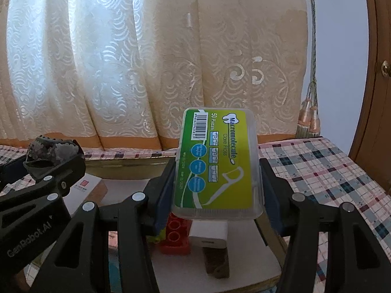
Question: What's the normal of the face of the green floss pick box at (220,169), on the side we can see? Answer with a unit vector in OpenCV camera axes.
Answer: x=-0.11, y=-0.49, z=-0.87

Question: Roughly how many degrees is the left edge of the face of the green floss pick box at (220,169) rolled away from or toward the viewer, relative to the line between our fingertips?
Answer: 1 deg away

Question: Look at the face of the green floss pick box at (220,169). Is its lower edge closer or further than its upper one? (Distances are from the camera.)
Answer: closer

